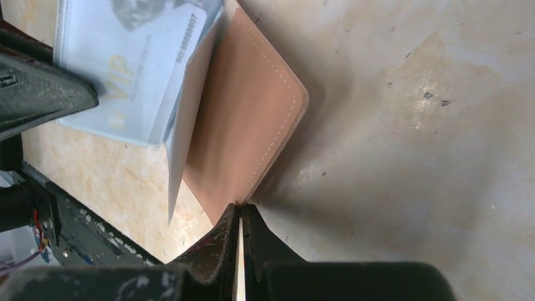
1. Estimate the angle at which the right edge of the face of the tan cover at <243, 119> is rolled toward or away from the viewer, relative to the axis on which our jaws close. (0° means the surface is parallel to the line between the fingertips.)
toward by 48 degrees
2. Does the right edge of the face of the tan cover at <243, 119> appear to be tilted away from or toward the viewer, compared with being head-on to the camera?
toward
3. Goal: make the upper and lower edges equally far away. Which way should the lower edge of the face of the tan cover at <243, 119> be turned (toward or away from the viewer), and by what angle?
0 degrees
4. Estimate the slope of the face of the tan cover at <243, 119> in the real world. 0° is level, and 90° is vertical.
8 degrees
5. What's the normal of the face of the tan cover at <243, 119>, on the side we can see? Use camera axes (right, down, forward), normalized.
(-0.69, 0.06, -0.72)
